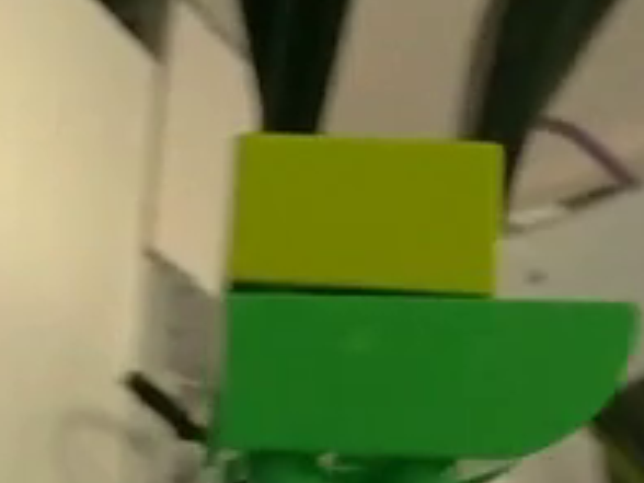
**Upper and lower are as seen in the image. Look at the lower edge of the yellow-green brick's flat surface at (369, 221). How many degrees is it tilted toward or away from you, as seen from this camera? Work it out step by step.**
Normal (right, down, forward): [0.10, -0.27, -0.96]
Result: 16 degrees toward

